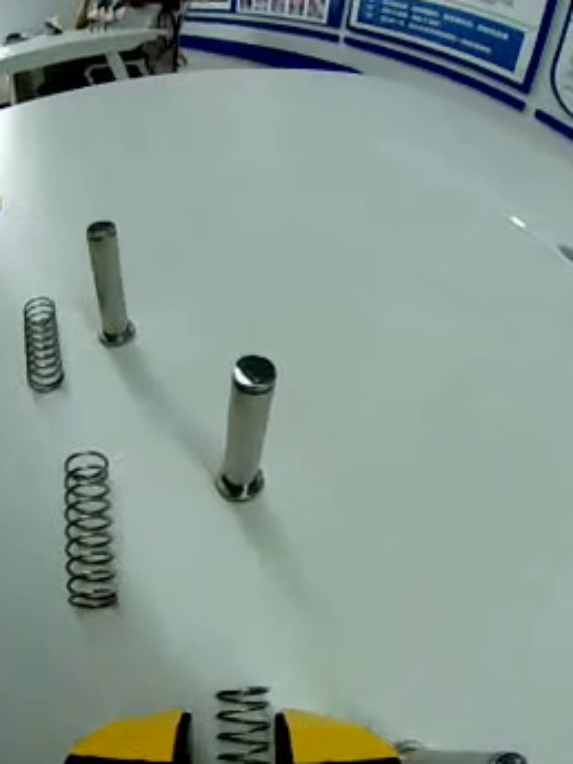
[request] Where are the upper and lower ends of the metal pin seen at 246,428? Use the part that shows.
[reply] 256,356 and 237,501
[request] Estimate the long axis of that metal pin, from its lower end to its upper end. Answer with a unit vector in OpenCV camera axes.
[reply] x=0.15, y=-0.66, z=-0.74
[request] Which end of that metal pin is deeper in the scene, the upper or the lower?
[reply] The lower end.
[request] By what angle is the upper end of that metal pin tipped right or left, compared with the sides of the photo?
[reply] 8° right.
